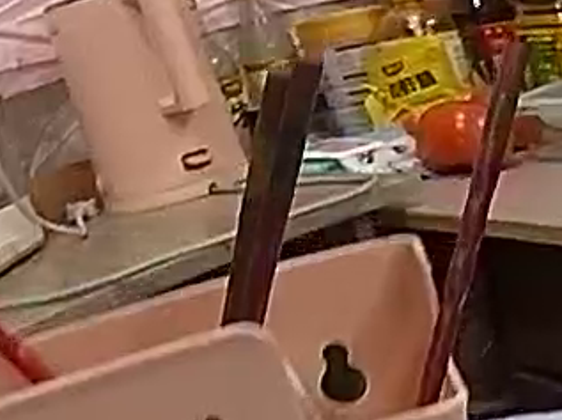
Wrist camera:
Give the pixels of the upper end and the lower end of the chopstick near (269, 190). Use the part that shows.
(297, 56) and (243, 326)
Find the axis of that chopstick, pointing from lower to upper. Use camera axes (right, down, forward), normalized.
(0.19, -0.96, -0.19)
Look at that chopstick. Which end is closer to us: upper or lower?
upper
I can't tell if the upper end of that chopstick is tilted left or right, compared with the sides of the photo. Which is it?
right
